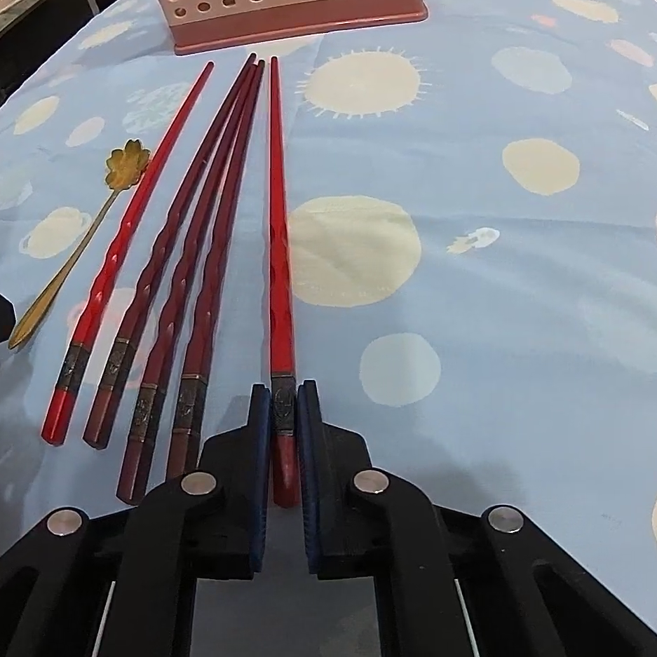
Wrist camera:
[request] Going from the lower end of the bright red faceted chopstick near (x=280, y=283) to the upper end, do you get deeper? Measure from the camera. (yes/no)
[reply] Yes.
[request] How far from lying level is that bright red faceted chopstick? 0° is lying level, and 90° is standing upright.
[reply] 2 deg.
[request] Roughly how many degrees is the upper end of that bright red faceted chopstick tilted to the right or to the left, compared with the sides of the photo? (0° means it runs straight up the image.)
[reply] Left by 2 deg.
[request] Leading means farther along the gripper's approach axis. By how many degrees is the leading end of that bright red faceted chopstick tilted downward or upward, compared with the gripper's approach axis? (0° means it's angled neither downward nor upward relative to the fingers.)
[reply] Up by 41 deg.
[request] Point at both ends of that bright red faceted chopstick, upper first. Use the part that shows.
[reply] (x=274, y=58) and (x=286, y=508)
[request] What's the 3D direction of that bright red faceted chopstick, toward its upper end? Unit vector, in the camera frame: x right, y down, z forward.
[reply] x=-0.08, y=-0.87, z=0.49
